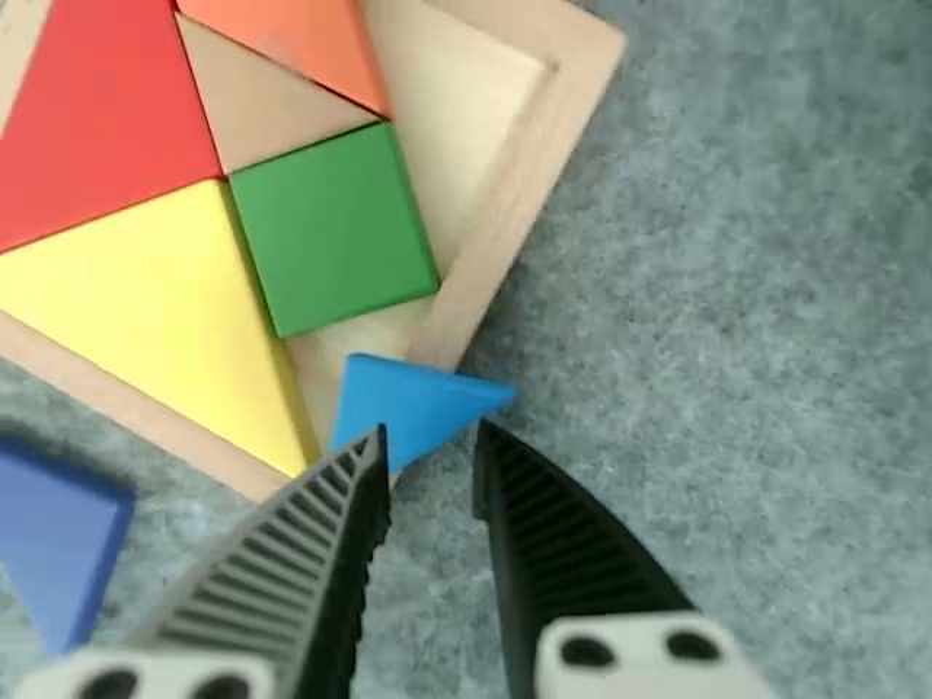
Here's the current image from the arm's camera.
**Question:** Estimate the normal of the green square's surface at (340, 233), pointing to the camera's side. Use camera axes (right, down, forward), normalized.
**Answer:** (-0.13, 0.11, -0.99)

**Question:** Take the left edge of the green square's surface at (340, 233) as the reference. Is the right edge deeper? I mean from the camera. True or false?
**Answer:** False

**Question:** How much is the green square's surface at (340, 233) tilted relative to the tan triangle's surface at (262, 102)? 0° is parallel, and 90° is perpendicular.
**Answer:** 2 degrees

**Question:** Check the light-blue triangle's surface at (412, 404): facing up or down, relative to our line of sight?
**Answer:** Down

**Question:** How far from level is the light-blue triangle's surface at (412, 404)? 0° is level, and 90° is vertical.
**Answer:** 4 degrees

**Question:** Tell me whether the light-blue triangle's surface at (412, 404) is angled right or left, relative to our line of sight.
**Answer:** Left

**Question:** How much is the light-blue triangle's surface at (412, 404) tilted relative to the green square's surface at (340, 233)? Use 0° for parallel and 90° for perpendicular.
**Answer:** 2 degrees

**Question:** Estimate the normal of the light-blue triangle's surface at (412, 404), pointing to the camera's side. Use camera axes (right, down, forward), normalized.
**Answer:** (-0.16, 0.14, -0.98)

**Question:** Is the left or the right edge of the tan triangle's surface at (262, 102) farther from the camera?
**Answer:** Left

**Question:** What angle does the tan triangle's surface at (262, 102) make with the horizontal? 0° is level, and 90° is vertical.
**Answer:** 1 degree

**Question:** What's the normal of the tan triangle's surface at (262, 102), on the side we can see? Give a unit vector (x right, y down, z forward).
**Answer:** (-0.10, 0.10, -0.99)

